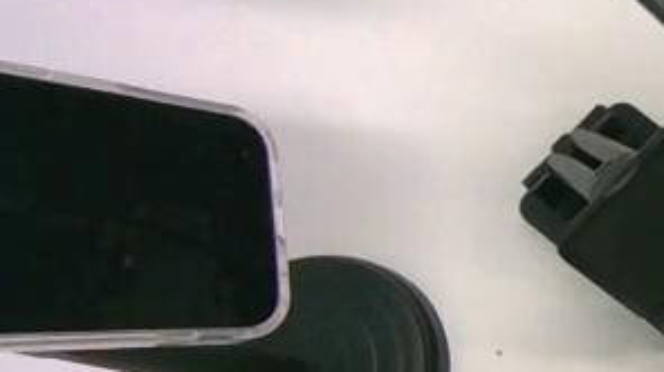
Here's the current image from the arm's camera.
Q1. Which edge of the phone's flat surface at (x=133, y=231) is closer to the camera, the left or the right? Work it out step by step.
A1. Normal (right, down, forward): (0.63, -0.23, -0.75)
Result: the left edge

